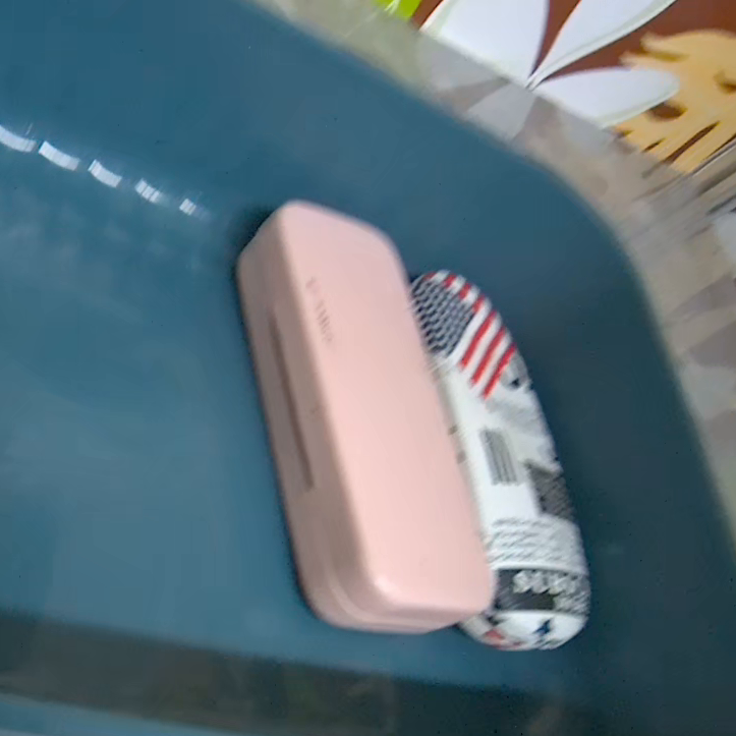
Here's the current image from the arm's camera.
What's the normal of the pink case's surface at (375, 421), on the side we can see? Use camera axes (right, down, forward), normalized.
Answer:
[0.71, -0.51, -0.48]
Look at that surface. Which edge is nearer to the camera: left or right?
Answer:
Left.
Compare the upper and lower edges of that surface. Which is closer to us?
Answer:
Lower.
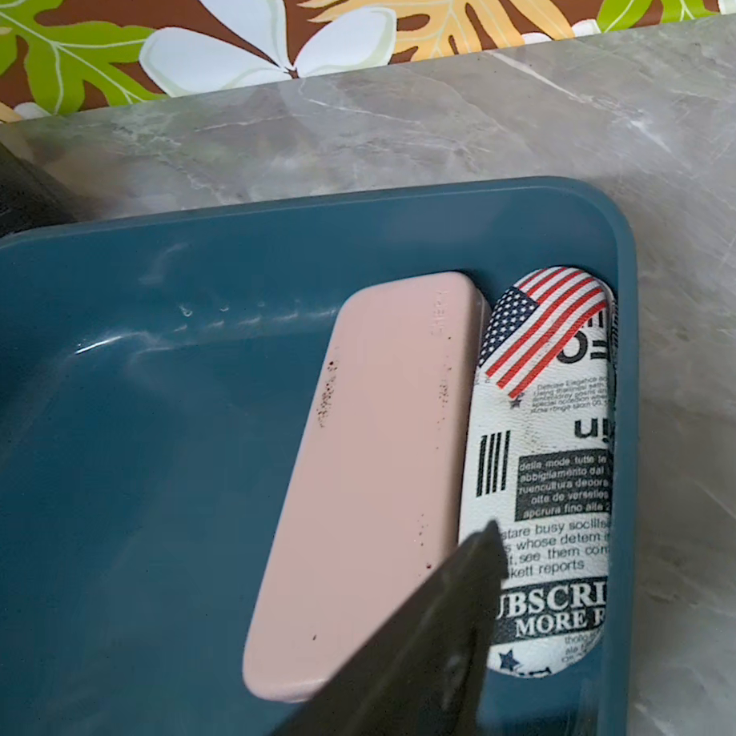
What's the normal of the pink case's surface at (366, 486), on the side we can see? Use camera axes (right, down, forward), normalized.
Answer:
[-0.50, -0.47, -0.73]
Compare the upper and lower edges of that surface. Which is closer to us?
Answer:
Lower.
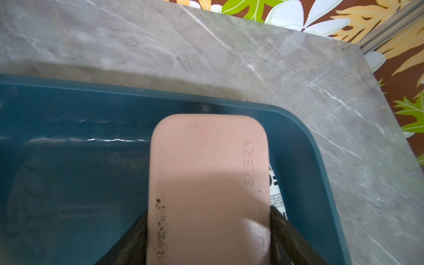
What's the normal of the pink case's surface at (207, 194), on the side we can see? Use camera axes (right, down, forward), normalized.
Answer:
[0.12, -0.14, -0.98]
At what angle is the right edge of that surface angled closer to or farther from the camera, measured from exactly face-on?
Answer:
5° farther.
